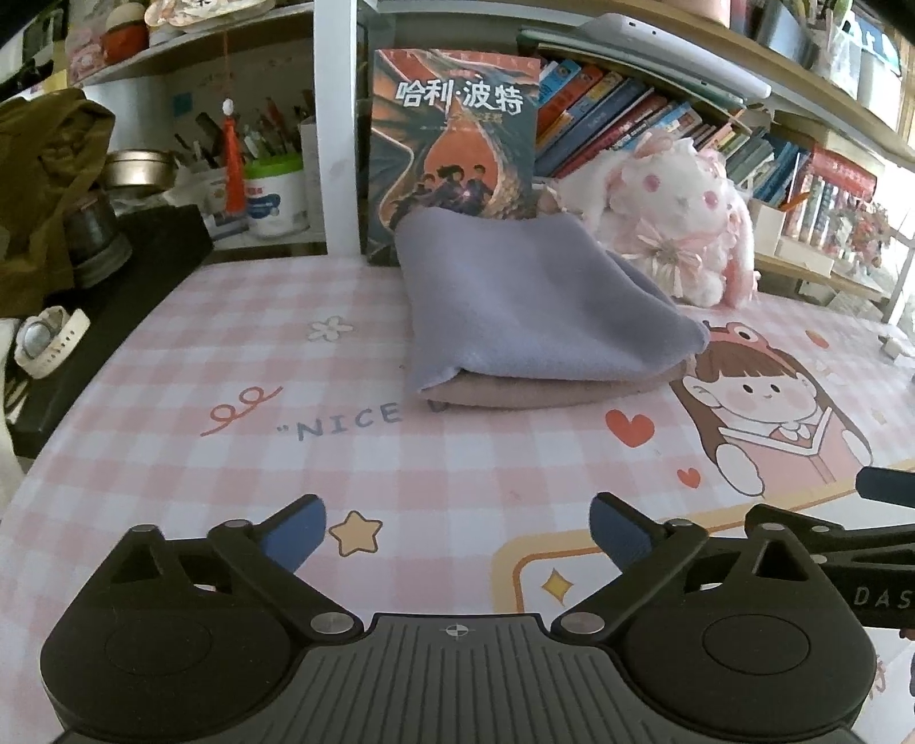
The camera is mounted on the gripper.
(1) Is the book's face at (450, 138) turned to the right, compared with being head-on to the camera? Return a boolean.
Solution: False
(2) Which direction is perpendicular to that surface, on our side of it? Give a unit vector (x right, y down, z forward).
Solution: [-0.13, 0.39, -0.91]
